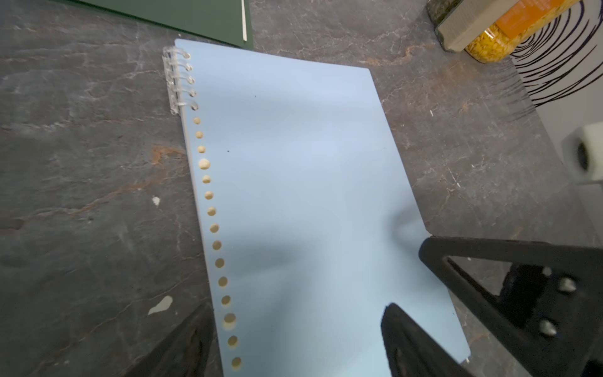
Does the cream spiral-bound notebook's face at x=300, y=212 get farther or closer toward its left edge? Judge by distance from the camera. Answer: closer
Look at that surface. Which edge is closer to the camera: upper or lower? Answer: lower
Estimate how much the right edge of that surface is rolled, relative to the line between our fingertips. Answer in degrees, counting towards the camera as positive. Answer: -23
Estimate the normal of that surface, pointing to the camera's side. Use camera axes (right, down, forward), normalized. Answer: [0.40, -0.31, -0.86]
